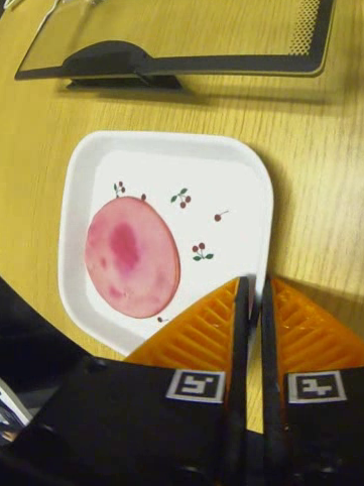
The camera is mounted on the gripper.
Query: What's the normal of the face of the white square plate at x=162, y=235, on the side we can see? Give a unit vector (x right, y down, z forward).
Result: (-0.56, 0.06, -0.83)
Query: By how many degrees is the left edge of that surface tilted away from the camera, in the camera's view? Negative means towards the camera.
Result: 37
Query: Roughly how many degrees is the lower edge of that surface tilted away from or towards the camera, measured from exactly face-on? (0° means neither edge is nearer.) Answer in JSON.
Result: {"direction": "away", "degrees": 2}
